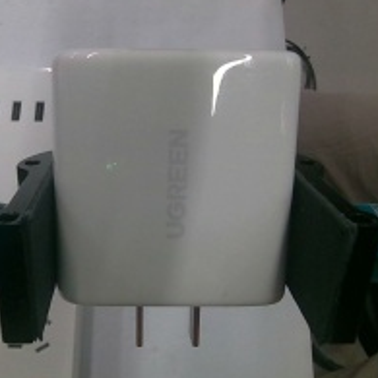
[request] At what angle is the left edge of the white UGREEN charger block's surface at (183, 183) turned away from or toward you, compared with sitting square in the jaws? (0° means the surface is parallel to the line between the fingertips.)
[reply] 0°.
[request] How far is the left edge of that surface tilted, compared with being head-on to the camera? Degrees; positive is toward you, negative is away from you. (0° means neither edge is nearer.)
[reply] 7
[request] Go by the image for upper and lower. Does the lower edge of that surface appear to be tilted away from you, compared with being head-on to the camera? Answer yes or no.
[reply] Yes.
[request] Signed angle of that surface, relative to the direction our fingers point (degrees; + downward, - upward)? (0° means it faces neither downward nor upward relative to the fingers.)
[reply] -7
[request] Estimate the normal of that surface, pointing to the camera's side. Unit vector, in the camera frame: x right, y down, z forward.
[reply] [0.14, 0.20, -0.97]
